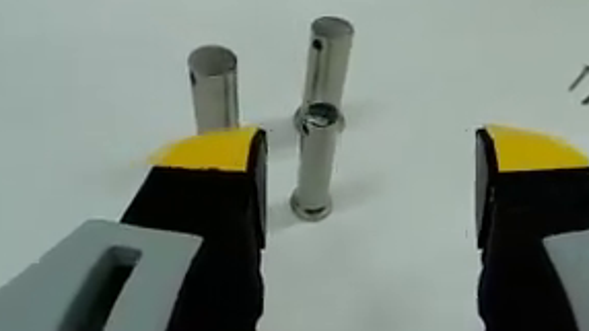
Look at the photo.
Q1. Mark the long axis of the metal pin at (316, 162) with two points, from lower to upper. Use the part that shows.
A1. (308, 220) and (324, 103)

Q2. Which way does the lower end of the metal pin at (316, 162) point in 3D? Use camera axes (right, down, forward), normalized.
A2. (-0.06, 0.63, 0.78)

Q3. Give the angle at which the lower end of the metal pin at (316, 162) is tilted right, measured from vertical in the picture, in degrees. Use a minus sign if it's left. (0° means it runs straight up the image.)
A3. -7

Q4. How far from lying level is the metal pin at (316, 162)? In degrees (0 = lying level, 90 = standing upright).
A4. 88 degrees

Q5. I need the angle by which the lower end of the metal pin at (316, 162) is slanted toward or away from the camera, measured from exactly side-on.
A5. 52 degrees away from the camera

